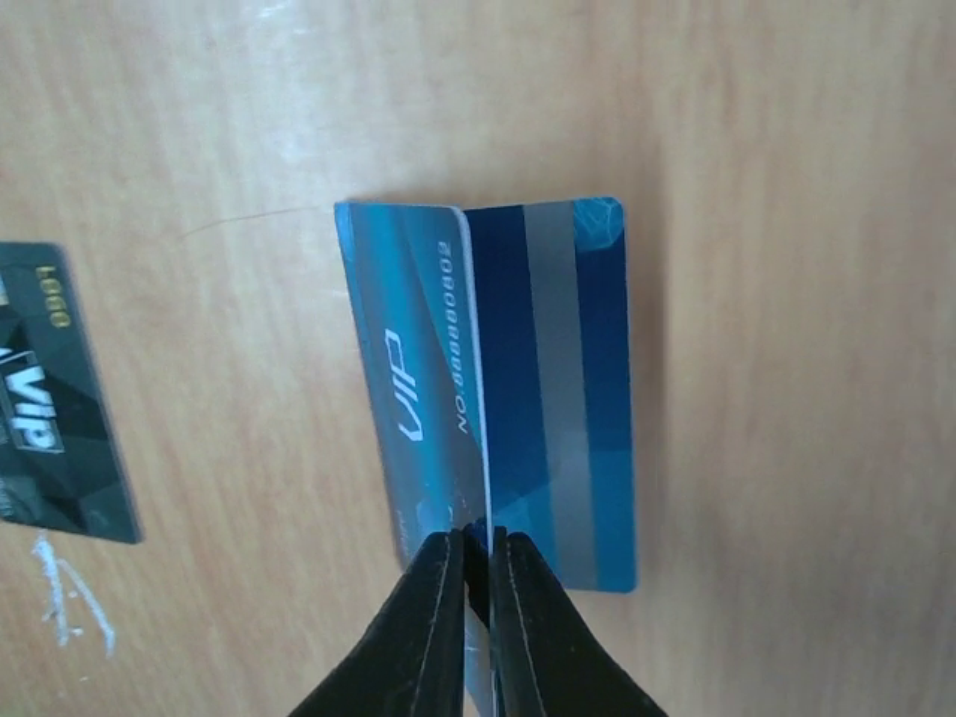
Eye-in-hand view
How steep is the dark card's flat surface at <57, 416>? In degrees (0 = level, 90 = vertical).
0°

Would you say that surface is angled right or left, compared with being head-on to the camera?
Left

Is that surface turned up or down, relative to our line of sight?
Down

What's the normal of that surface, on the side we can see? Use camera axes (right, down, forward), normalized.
(-0.24, 0.36, -0.90)

